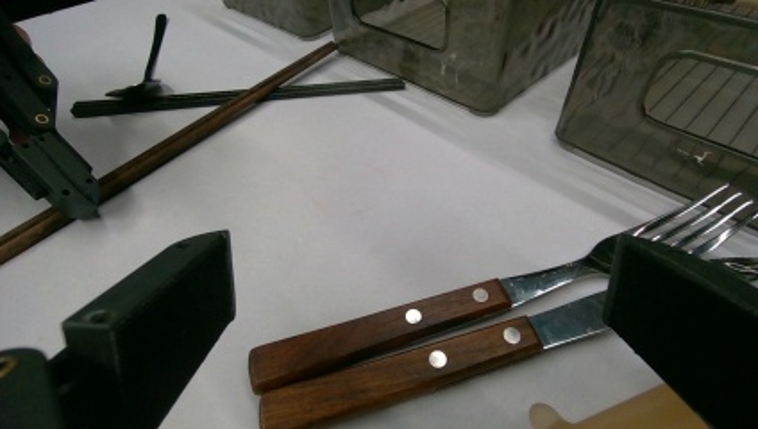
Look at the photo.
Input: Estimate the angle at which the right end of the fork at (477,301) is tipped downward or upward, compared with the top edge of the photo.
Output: 19° up
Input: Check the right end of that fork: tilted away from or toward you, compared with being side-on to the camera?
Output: away
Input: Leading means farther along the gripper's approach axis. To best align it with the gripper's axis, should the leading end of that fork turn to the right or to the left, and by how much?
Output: turn it 75° left
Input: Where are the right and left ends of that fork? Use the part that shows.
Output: (754,205) and (250,378)
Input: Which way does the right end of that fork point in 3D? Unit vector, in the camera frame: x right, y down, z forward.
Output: x=0.95, y=-0.27, z=0.19
